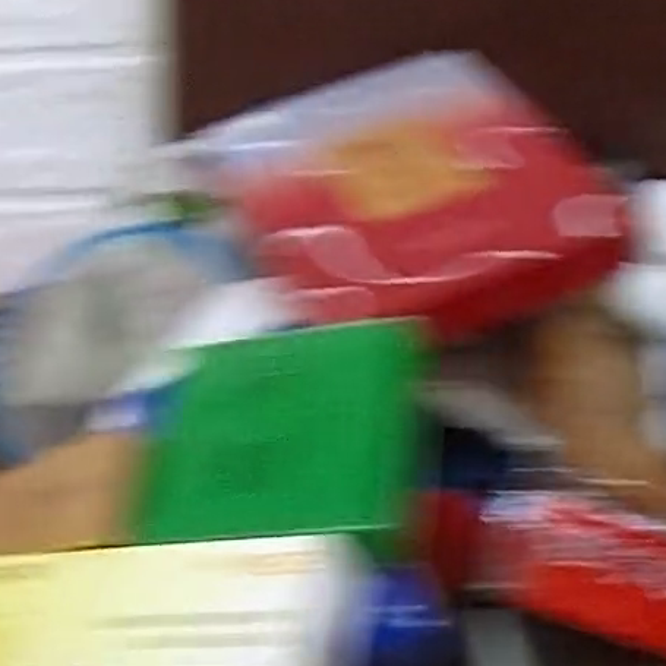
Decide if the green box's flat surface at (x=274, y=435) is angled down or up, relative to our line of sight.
up
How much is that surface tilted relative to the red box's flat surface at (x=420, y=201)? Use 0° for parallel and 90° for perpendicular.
12 degrees
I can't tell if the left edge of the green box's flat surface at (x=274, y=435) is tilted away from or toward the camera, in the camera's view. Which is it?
away
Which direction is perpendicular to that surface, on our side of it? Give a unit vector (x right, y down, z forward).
x=-0.33, y=-0.59, z=-0.74
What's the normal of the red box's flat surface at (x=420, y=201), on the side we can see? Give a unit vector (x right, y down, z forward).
x=-0.20, y=-0.73, z=-0.65
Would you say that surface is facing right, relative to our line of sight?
no
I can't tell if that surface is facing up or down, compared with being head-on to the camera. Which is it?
up
